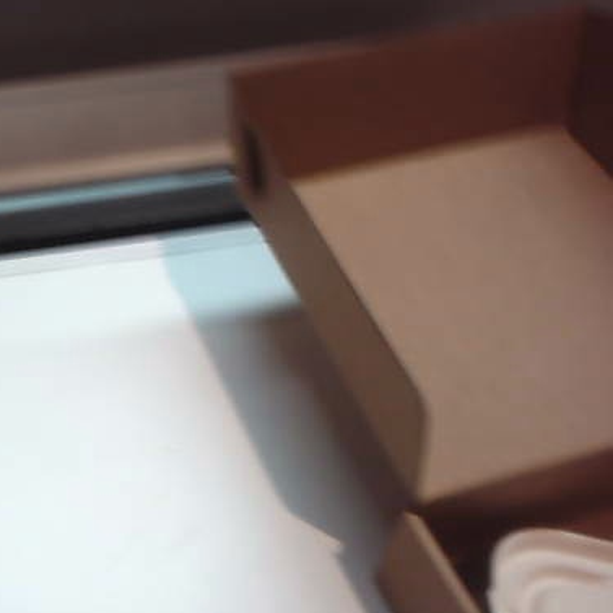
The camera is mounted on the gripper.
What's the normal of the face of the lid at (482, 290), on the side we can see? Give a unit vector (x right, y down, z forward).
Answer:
(0.19, -0.64, -0.74)
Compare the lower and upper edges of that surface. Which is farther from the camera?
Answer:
Upper.
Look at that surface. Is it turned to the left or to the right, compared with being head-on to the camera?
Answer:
Right.
